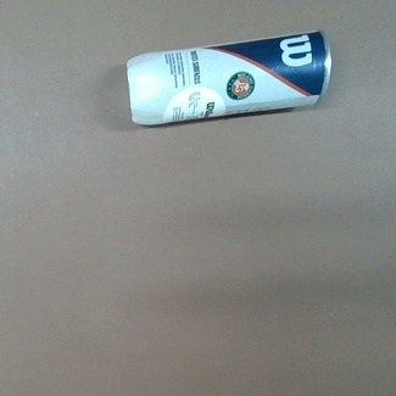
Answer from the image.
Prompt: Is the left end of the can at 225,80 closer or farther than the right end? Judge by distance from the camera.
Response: Closer.

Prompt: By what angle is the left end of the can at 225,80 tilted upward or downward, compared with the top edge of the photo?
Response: Down by 8°.

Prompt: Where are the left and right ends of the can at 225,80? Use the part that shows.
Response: 129,94 and 330,66

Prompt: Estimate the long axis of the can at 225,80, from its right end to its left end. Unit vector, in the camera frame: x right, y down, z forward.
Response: [-0.99, 0.11, -0.12]

